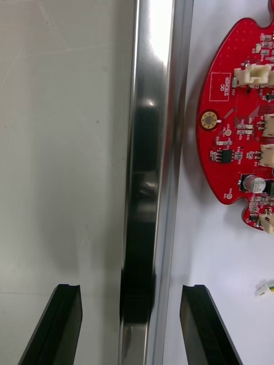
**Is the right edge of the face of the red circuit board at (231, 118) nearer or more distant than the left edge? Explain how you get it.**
Normal (right, down, forward): (0.10, 0.27, -0.96)
Result: more distant

